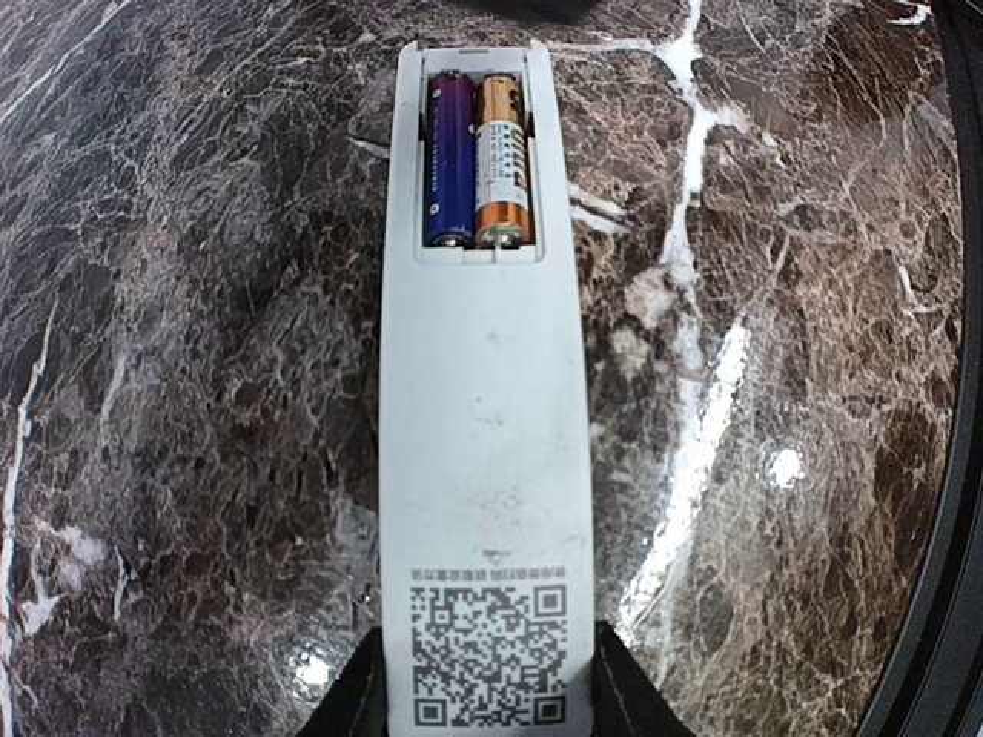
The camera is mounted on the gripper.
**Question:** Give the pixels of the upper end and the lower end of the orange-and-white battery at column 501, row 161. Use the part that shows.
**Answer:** column 499, row 75 and column 502, row 246

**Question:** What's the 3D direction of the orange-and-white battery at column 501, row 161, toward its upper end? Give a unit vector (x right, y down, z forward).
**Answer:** (0.00, -0.97, 0.26)

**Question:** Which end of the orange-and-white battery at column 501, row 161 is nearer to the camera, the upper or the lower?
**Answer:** lower

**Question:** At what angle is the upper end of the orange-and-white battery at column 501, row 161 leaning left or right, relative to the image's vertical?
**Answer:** left by 1 degree

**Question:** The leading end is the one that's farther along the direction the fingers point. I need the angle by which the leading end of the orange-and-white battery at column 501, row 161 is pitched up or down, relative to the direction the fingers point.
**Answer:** up by 51 degrees

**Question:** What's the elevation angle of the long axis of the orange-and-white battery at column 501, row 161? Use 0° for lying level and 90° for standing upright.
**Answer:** 1 degree

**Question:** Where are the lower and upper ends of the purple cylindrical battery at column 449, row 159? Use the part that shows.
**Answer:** column 449, row 246 and column 450, row 72

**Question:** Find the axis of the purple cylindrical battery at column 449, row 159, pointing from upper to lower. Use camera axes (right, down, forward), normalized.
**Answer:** (0.03, 0.97, -0.24)

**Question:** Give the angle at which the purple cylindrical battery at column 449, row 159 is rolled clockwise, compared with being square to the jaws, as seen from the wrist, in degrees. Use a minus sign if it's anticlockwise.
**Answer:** -1

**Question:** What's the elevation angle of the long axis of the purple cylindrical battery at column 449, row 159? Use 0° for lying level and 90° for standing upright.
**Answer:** 0 degrees

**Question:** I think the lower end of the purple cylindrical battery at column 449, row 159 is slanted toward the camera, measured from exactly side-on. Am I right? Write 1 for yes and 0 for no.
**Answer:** 1

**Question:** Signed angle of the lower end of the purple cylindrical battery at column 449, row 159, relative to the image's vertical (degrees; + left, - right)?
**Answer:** 0

